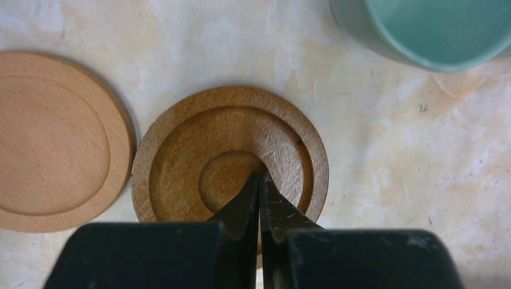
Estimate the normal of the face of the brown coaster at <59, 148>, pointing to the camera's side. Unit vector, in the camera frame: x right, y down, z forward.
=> [0.16, 0.19, -0.97]
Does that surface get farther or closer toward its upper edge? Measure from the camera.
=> Closer.
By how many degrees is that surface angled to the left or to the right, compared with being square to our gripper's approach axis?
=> Right by 13°.
